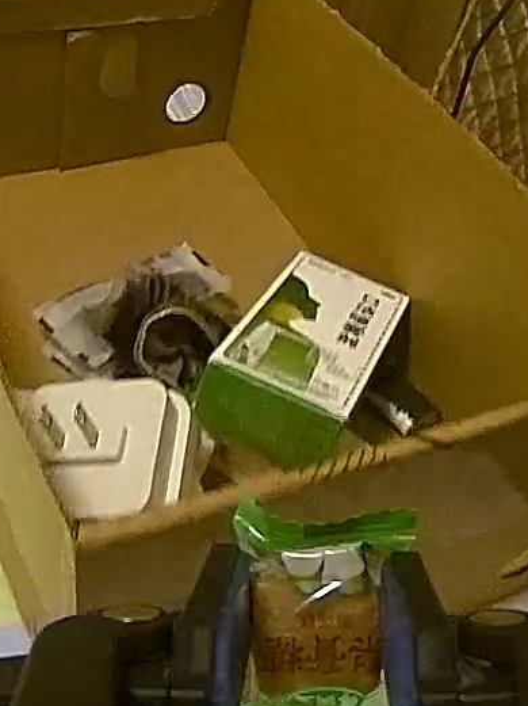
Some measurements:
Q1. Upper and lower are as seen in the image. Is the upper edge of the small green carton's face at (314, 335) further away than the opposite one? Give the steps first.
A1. Normal (right, down, forward): [0.28, -0.79, -0.54]
Result: Yes.

